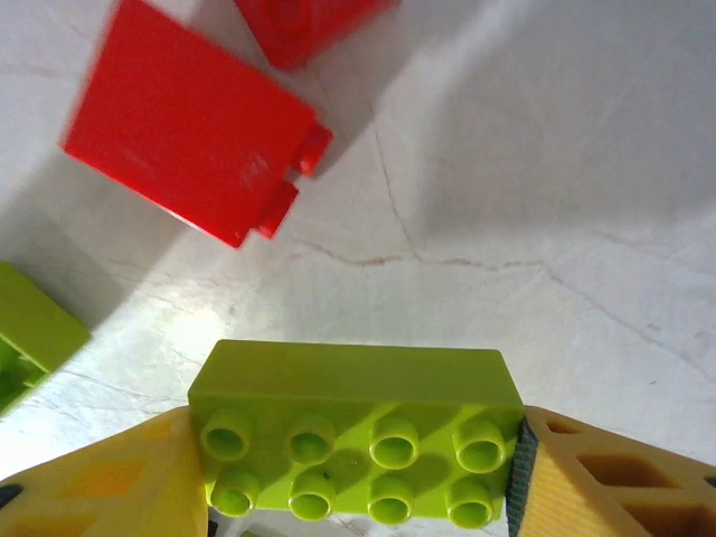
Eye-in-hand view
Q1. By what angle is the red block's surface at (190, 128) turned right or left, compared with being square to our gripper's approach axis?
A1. Right by 2 deg.

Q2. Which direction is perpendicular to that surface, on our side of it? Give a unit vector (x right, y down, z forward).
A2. x=0.03, y=0.36, z=-0.93

